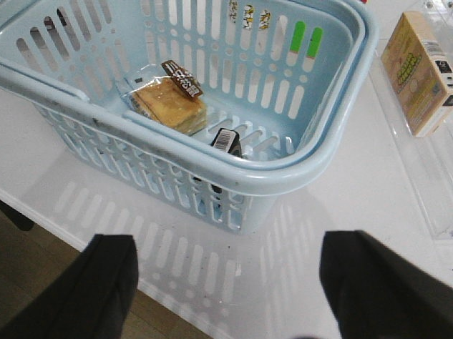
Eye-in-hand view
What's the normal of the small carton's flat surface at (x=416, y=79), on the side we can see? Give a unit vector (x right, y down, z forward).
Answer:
x=-1.00, y=0.03, z=-0.07
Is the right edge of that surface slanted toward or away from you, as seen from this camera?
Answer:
Toward me
